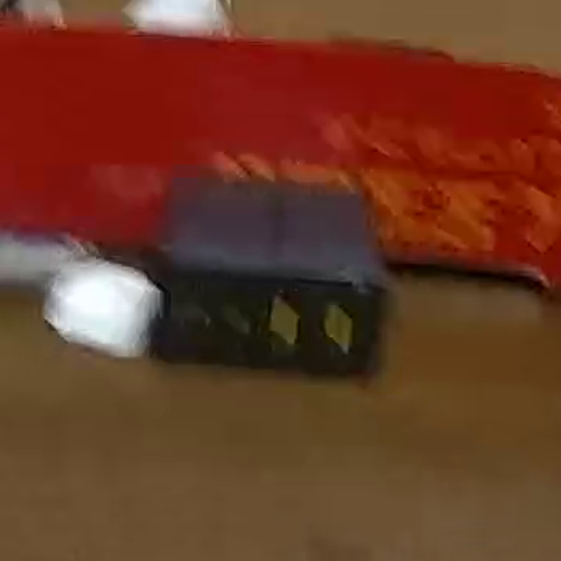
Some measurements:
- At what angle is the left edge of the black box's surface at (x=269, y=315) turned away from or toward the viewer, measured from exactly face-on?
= Toward by 3°.
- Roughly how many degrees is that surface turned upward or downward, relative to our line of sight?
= Down by 26°.
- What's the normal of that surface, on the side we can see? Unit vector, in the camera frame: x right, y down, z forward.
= (0.06, 0.41, -0.91)
